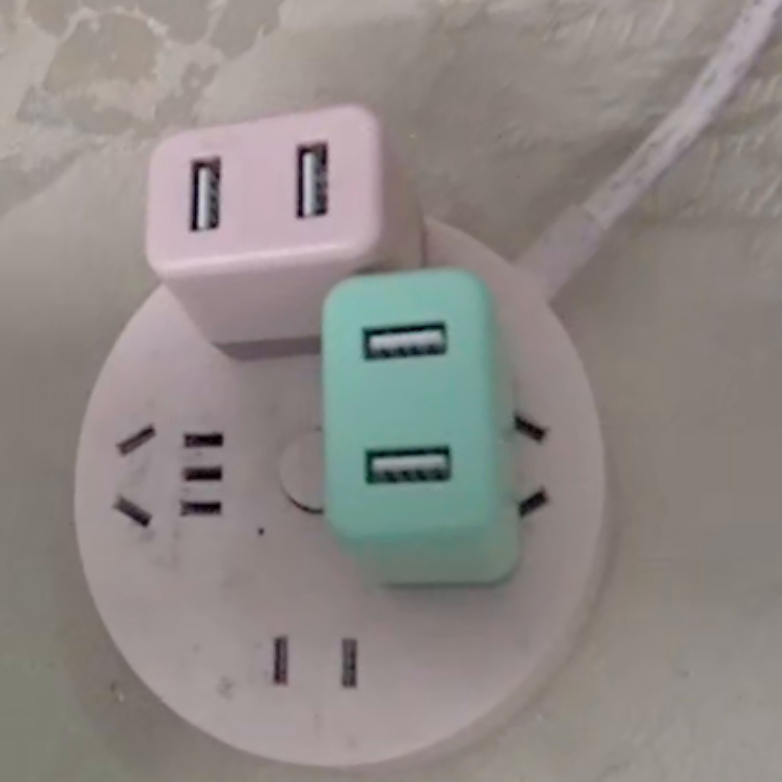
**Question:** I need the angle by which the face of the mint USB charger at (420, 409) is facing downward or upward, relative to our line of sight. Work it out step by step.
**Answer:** Normal (right, down, forward): x=-0.14, y=-0.26, z=-0.96
Result: 14° upward

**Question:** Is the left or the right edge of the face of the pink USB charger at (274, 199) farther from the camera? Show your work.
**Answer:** Normal (right, down, forward): x=-0.18, y=-0.28, z=-0.94
Result: the left edge

